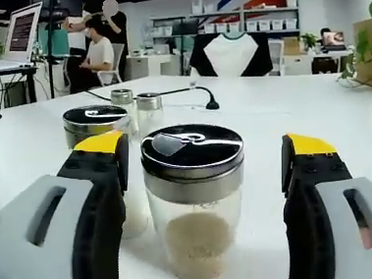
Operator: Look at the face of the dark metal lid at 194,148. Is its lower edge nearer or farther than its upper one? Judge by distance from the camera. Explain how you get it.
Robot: Normal (right, down, forward): (-0.05, -0.85, -0.52)
Result: Nearer
